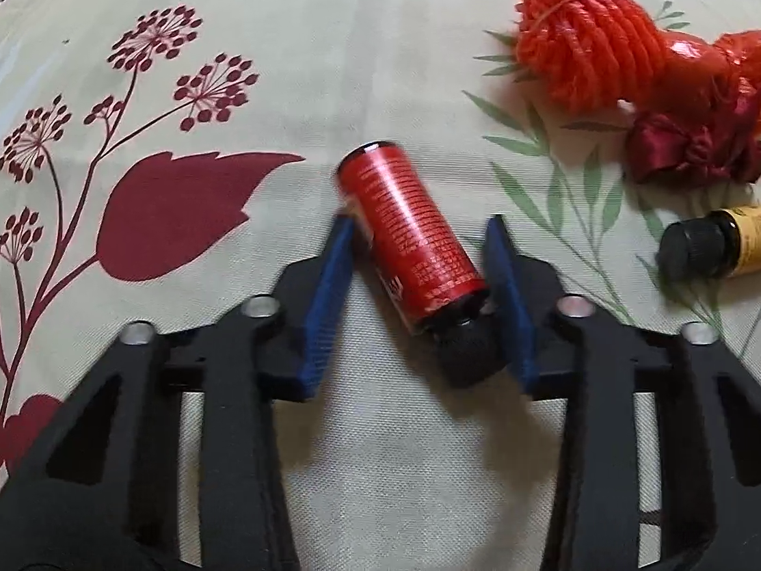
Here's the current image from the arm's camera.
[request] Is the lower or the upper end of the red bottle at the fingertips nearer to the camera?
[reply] Lower.
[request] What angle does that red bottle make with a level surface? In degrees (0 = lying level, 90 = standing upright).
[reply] 2°.
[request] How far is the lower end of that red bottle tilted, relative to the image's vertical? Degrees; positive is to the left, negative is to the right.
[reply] -29
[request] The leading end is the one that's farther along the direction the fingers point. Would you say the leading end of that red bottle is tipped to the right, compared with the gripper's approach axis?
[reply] Nope.
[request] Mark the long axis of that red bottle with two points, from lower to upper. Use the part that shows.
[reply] x=489, y=376 and x=359, y=147
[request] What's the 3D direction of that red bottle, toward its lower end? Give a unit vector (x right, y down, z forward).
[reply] [0.43, 0.87, -0.24]
